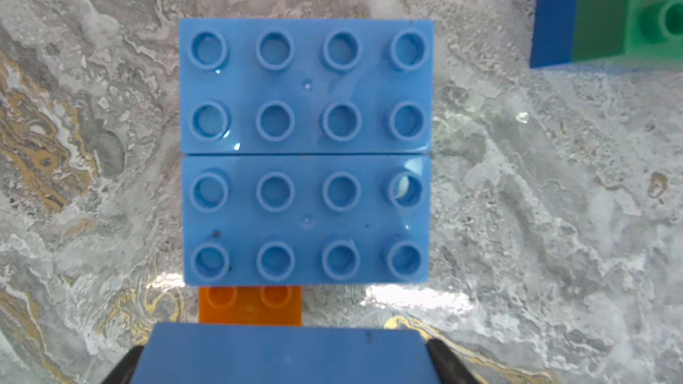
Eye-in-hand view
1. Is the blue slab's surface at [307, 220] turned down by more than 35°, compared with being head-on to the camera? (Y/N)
N
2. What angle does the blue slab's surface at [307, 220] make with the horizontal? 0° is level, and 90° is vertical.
1°
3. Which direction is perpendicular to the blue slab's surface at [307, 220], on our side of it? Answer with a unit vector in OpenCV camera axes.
(0.18, 0.21, -0.96)
